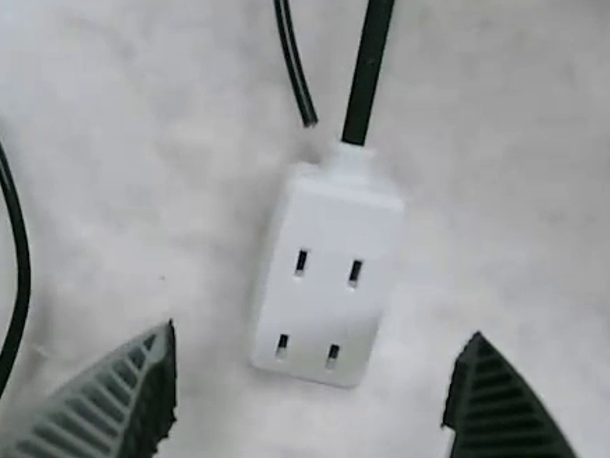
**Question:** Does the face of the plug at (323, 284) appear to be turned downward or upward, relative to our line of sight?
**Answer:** downward

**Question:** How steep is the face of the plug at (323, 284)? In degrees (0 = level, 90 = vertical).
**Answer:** 1 degree

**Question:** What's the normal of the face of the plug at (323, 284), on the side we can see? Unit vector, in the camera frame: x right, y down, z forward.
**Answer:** [0.00, 0.27, -0.96]

